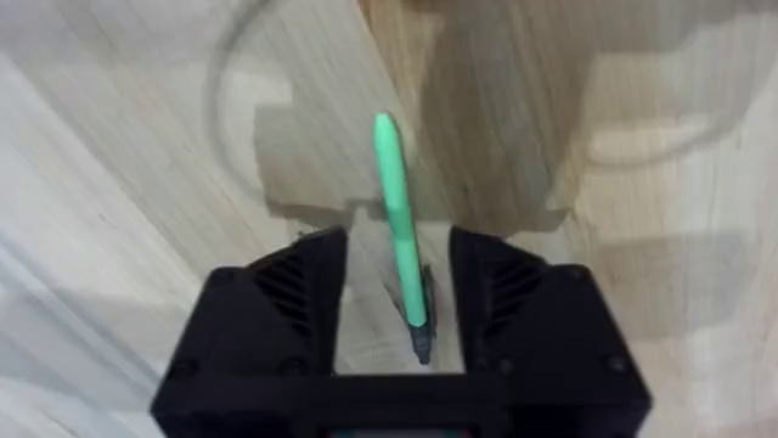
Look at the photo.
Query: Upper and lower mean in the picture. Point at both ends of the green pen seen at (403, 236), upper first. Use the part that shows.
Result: (382, 113) and (424, 363)
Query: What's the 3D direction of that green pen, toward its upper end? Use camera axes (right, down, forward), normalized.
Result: x=-0.15, y=-0.83, z=-0.54
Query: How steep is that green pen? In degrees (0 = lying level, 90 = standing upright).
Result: 1°.
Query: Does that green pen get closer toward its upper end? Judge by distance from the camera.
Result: Yes.
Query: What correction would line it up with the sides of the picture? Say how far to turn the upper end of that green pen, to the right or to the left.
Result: Turn it 10° to the right.
